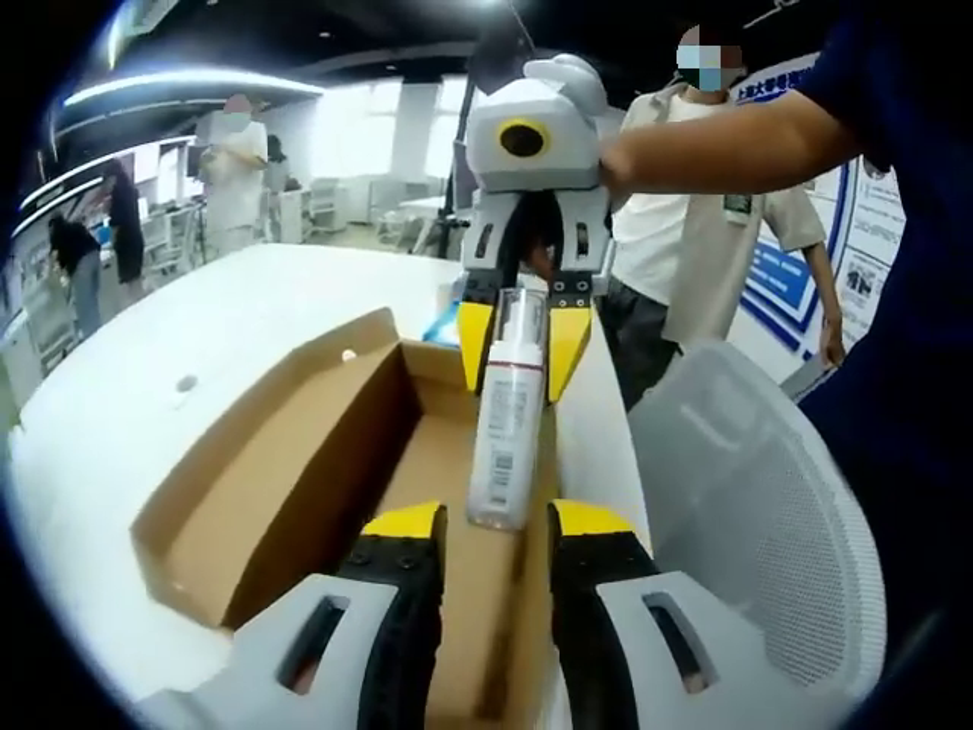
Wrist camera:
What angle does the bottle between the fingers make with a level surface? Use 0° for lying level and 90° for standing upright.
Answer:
46°.
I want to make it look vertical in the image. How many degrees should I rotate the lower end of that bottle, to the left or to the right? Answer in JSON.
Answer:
{"turn": "right", "degrees": 6}
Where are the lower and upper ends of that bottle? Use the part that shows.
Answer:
(497, 529) and (524, 288)
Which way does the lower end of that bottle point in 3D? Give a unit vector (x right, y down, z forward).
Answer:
[-0.12, 0.97, -0.20]
